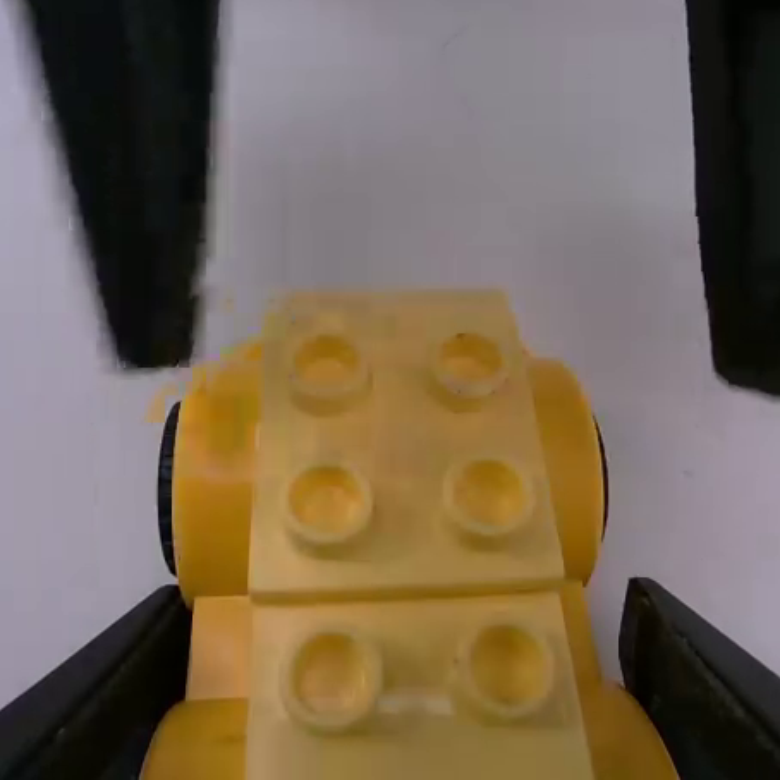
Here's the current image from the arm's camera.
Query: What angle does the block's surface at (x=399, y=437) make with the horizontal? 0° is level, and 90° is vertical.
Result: 5°
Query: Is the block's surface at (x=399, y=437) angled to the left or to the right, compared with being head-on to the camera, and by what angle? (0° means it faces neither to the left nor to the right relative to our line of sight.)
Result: 2° right
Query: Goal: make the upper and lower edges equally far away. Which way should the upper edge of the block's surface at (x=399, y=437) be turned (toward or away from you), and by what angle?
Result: turn it 24° toward me
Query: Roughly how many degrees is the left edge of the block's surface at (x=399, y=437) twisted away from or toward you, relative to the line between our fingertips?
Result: 3° toward
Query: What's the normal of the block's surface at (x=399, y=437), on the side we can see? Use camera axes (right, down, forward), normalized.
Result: (0.02, -0.46, -0.89)
